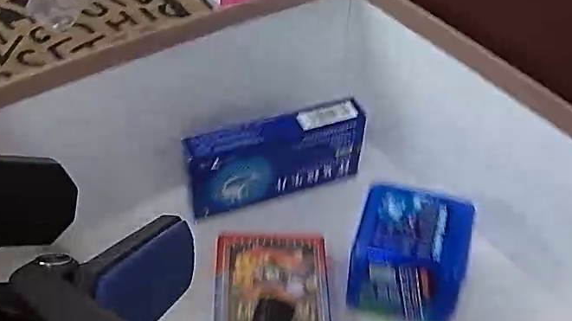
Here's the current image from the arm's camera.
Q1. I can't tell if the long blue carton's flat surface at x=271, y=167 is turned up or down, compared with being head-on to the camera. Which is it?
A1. Down

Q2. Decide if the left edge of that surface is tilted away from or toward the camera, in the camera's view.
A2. Toward

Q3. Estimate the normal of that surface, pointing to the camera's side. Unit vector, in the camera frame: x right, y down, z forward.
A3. (0.37, 0.64, -0.67)

